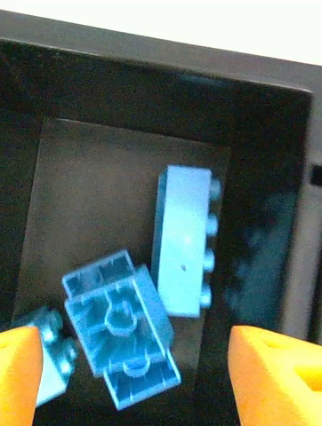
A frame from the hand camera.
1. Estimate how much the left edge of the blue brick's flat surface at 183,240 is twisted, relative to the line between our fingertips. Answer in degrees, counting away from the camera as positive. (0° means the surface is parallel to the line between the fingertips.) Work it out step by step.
Normal (right, down, forward): [0.12, -0.03, -0.99]
Line between the fingertips: [1.00, -0.01, 0.08]
Result: -2
